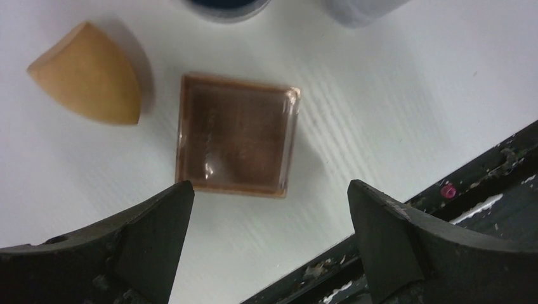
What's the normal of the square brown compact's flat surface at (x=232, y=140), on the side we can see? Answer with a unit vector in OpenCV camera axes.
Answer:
[0.06, 0.18, -0.98]
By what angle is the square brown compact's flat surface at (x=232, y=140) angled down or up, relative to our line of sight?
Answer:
8 degrees down
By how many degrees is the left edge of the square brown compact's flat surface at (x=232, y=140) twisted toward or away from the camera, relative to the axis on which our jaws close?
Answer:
4 degrees toward
